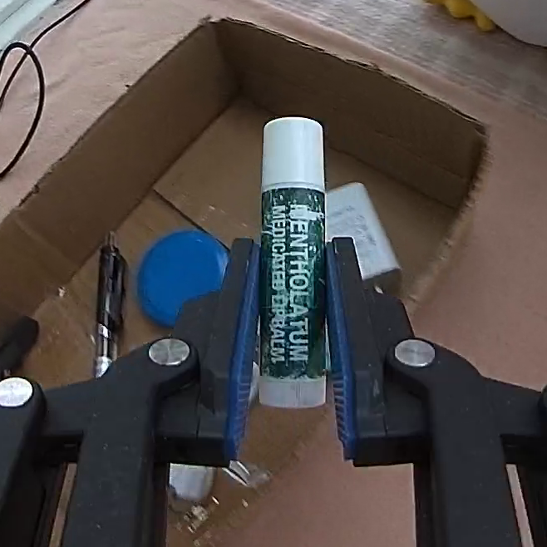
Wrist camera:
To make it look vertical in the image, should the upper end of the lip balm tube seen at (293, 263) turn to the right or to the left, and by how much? 0°
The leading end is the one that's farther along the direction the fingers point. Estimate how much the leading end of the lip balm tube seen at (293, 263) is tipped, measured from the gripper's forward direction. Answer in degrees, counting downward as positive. -50
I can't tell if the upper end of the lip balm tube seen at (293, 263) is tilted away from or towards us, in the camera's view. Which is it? Away
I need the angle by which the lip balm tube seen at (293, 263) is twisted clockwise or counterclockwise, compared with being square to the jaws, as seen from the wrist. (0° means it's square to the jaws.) CW by 1°
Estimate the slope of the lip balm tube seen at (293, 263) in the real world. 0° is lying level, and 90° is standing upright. 13°
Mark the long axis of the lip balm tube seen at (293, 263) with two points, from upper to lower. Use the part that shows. (294, 116) and (292, 408)
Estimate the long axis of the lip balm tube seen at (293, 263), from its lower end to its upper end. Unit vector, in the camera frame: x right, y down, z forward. x=0.02, y=-0.99, z=0.14
